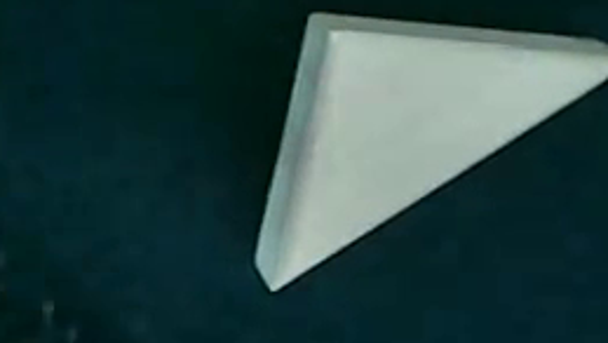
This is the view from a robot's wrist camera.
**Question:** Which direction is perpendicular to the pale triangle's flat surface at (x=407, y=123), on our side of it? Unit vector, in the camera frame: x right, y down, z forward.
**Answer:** (0.27, 0.42, -0.86)

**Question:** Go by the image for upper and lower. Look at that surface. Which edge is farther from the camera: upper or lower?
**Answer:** Lower.

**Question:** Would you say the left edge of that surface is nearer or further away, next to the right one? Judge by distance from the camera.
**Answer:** Nearer.

